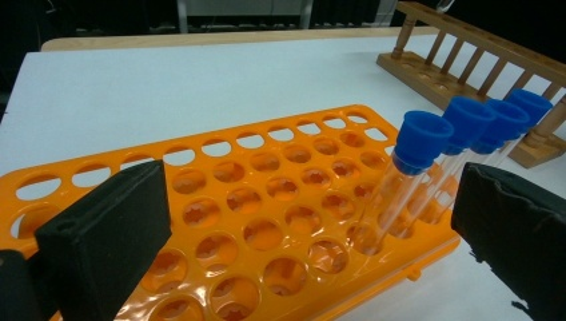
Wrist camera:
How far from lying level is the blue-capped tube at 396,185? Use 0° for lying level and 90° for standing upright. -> 85 deg.
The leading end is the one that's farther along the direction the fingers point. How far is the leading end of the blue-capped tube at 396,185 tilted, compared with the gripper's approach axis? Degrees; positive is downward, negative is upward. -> 60
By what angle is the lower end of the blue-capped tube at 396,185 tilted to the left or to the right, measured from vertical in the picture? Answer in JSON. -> {"direction": "left", "degrees": 30}
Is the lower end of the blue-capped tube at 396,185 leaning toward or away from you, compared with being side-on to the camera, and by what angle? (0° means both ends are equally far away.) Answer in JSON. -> {"direction": "away", "degrees": 49}
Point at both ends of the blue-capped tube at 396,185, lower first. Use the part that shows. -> 358,250 and 435,115
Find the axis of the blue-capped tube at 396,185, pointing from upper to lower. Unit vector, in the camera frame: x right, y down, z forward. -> x=-0.07, y=0.68, z=0.73
